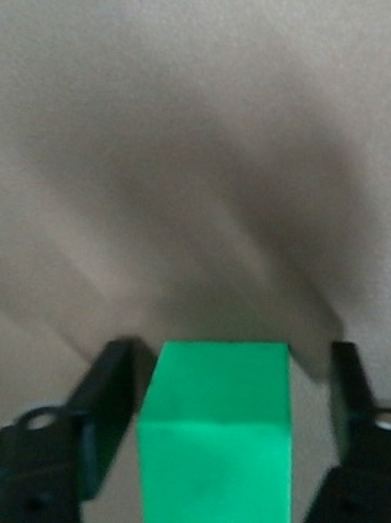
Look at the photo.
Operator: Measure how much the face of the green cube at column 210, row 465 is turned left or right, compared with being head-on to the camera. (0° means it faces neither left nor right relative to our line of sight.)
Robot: 9 degrees left
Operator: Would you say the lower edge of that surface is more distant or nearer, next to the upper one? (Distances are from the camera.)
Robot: more distant
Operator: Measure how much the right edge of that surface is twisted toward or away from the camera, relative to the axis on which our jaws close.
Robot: 2 degrees toward the camera
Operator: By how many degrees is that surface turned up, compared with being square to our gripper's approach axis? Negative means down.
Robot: -8
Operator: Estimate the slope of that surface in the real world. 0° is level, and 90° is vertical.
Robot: 2 degrees
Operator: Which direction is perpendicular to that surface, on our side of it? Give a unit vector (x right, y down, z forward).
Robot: (-0.15, 0.36, -0.92)
